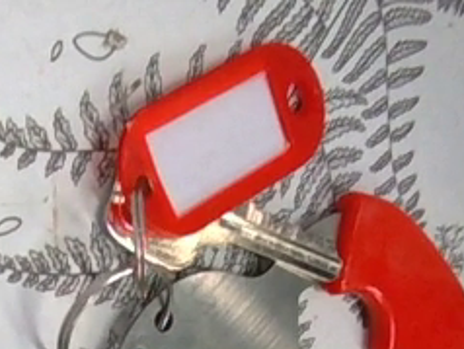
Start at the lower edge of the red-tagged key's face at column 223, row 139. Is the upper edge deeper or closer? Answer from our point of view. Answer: Deeper
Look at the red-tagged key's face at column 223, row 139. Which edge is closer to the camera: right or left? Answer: The left edge
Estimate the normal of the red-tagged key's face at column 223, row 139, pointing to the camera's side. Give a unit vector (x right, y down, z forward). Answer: (0.68, -0.14, -0.72)
